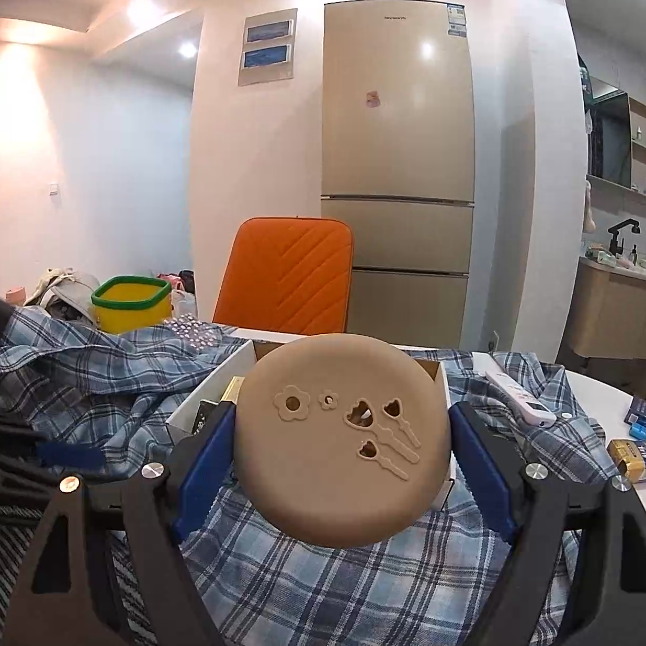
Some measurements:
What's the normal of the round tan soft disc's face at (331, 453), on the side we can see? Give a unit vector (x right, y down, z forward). [-0.06, -0.47, -0.88]
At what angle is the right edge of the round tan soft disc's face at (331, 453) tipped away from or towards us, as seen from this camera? 2 degrees towards.
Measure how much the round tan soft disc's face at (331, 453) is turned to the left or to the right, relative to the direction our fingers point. 0 degrees.
